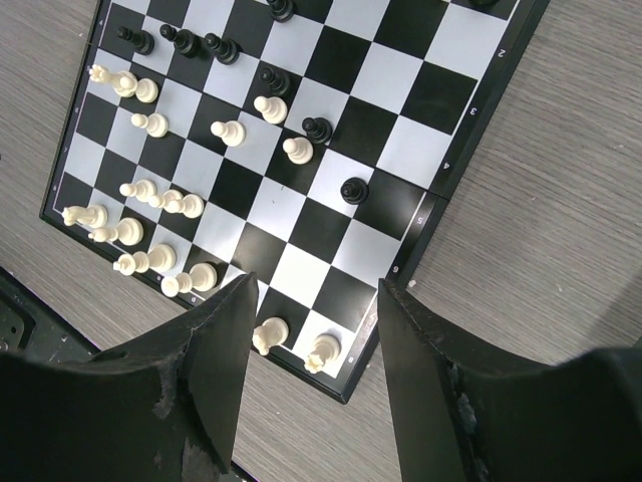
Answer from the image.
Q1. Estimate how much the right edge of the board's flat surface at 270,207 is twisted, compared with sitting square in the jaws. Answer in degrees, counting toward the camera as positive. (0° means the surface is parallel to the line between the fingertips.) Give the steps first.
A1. Normal (right, down, forward): (-0.30, 0.09, -0.95)
Line between the fingertips: (1.00, 0.01, 0.00)
Result: 17

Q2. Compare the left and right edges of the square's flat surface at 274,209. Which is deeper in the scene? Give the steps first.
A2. Normal (right, down, forward): (-0.30, 0.09, -0.95)
Result: left

